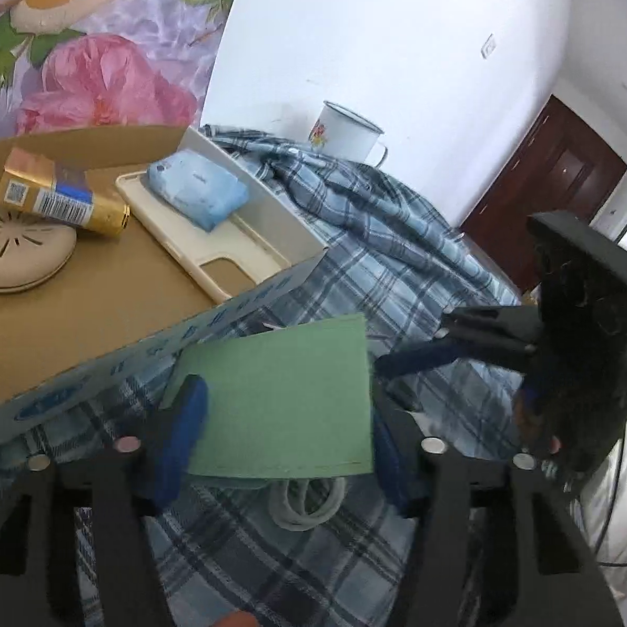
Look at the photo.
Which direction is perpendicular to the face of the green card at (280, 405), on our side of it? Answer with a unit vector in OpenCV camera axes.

x=-0.33, y=-0.66, z=-0.68

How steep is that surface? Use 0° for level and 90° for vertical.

46 degrees.

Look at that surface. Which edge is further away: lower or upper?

Upper.

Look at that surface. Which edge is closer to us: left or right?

Right.

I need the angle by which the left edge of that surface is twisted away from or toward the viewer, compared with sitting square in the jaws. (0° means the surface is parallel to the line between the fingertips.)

24 degrees away.

